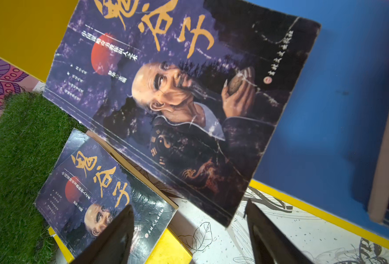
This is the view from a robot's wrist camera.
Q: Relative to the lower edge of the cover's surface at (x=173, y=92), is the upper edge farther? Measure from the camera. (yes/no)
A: yes
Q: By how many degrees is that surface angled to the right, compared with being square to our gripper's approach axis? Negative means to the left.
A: -18
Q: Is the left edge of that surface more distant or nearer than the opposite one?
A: more distant
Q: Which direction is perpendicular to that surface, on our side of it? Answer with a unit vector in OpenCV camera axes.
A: (-0.21, -0.13, -0.97)
